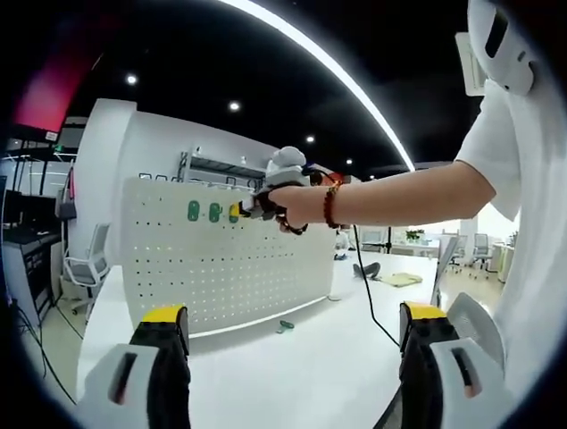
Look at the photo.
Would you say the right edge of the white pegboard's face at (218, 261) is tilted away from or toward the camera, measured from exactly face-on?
Away.
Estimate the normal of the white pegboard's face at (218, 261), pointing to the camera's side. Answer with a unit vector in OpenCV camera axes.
x=0.66, y=0.01, z=-0.75
